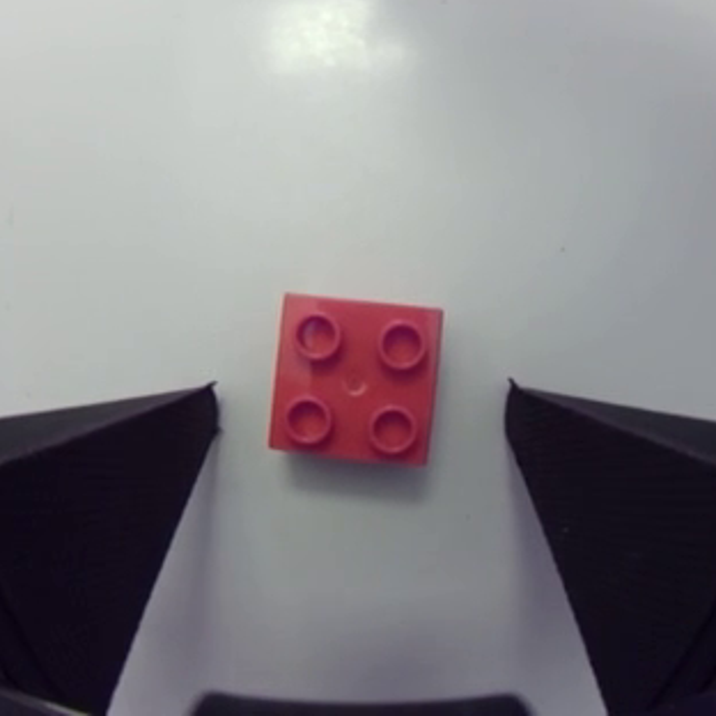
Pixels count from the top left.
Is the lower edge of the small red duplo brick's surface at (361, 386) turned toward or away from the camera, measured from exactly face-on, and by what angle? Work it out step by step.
Normal (right, down, forward): [-0.01, 0.05, -1.00]
Result: away from the camera by 6°
